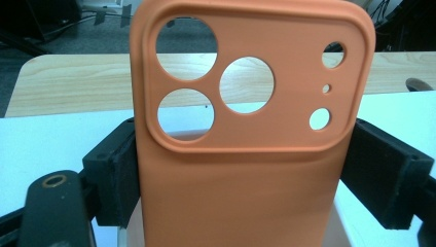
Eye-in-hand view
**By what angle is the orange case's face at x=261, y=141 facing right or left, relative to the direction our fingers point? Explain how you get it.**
Normal (right, down, forward): x=0.10, y=0.33, z=-0.94
Fingers: x=0.00, y=-0.30, z=0.95
Result: 6° right

